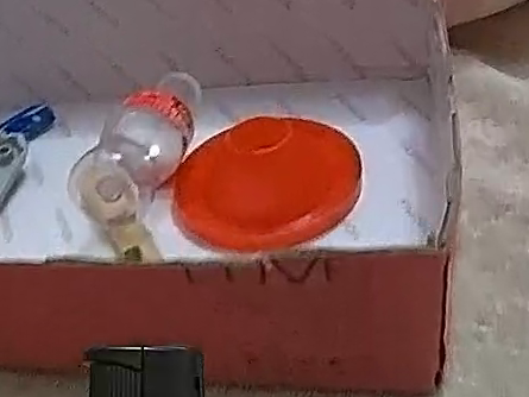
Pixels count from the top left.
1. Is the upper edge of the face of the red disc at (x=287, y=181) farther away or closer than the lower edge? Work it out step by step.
Normal (right, down, forward): [-0.18, -0.66, -0.73]
Result: Farther away
